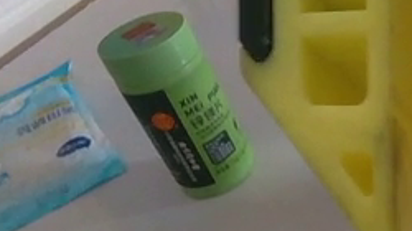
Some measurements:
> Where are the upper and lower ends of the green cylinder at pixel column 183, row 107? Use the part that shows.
column 136, row 20 and column 229, row 189
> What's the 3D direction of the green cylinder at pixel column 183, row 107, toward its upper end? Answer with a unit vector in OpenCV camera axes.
[-0.39, -0.79, -0.48]
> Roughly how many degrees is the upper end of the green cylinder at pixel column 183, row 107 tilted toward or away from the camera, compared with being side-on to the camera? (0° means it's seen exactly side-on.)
28 degrees toward the camera
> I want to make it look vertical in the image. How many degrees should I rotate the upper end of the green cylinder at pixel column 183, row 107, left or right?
Turn it 29 degrees right
